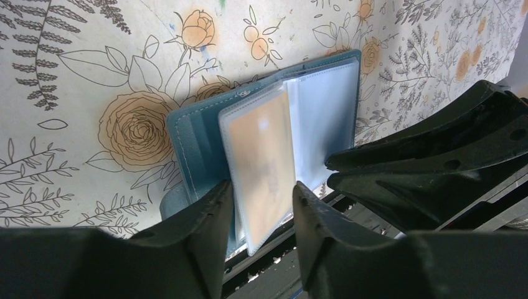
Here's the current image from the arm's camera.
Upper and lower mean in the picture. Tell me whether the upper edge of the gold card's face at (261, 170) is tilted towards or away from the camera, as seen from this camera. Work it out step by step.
Normal (right, down, forward): (0.76, 0.24, -0.61)
Result: towards
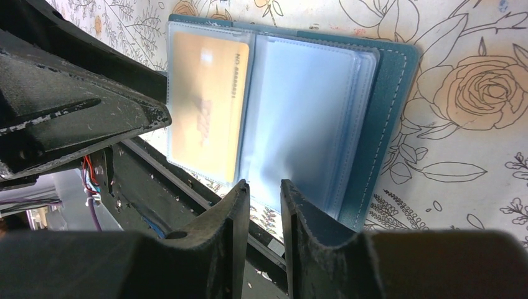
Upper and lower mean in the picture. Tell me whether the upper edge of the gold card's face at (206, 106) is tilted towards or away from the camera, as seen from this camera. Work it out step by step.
Normal (right, down, forward): (-0.50, 0.25, -0.83)
Result: towards
